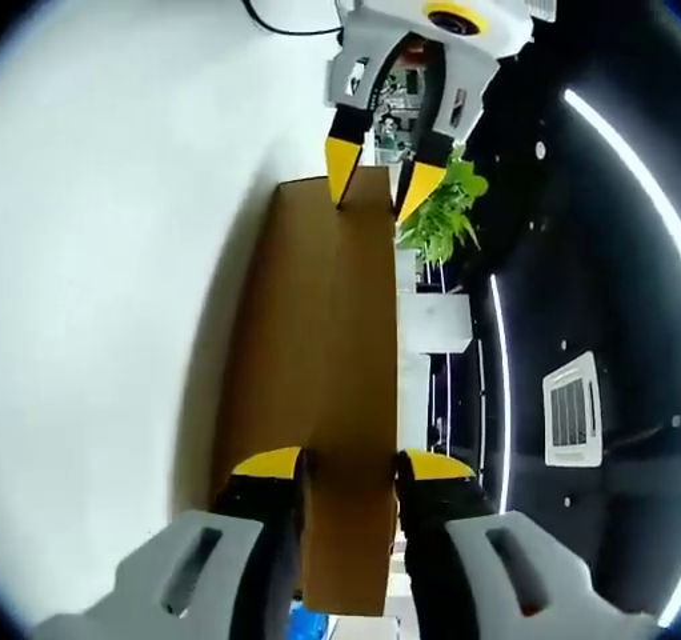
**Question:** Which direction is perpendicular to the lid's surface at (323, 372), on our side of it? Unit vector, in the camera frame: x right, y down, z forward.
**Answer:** [-0.19, -0.44, -0.88]

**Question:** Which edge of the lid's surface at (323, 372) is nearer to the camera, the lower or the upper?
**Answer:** lower

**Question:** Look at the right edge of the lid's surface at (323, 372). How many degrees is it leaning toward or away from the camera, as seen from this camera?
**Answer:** 15 deg toward

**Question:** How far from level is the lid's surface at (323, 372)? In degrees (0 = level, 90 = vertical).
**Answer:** 89 deg

